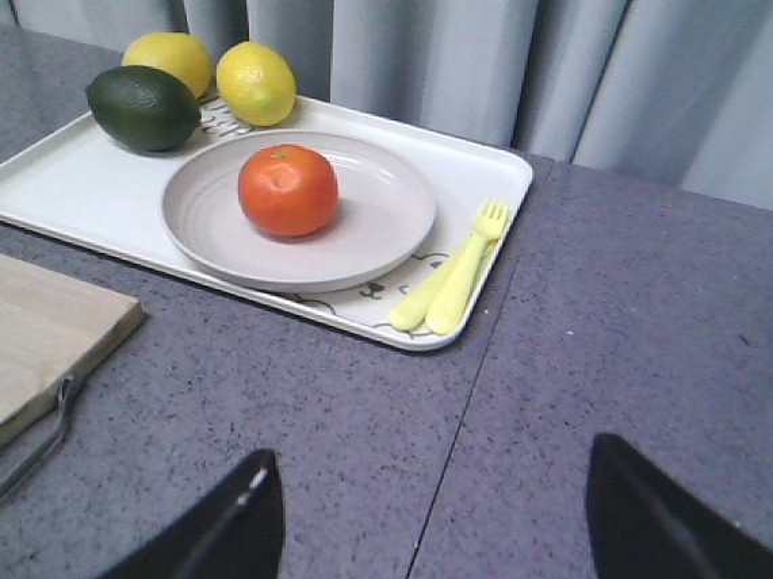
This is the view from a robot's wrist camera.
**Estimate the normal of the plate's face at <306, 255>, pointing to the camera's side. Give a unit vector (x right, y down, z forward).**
(0.03, -0.78, -0.63)

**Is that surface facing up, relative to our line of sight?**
Yes.

